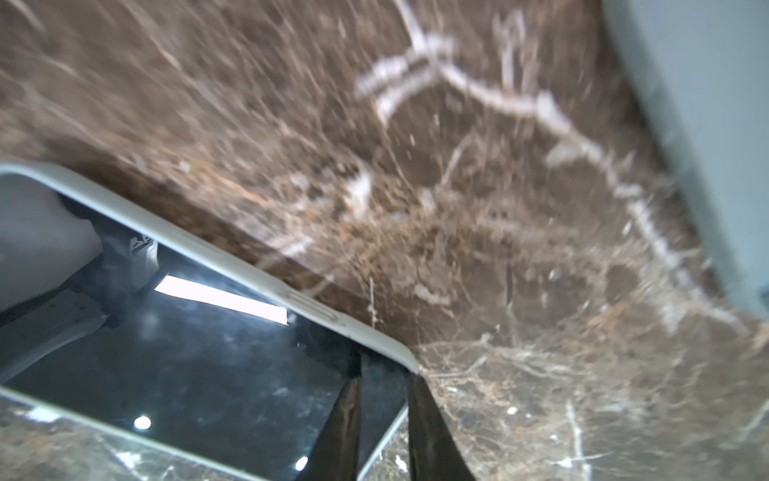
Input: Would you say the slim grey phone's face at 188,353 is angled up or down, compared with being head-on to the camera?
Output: Down
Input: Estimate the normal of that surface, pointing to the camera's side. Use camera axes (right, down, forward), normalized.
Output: [0.11, 0.25, -0.96]
